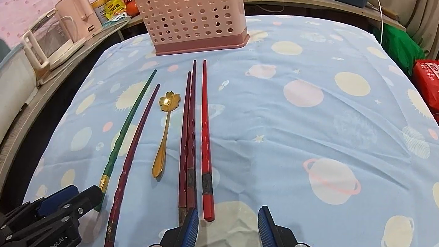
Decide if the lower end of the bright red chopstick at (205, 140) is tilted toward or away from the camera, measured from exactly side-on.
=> toward
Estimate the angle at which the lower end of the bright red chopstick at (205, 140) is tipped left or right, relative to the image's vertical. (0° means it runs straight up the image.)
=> right by 2°
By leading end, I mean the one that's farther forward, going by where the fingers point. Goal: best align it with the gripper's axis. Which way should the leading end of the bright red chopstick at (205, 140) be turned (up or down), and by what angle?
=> turn it down by 44°
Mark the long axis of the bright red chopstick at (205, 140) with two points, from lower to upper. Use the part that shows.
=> (209, 222) and (204, 60)
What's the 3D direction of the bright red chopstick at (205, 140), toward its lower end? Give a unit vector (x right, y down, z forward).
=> [0.06, 0.71, -0.70]
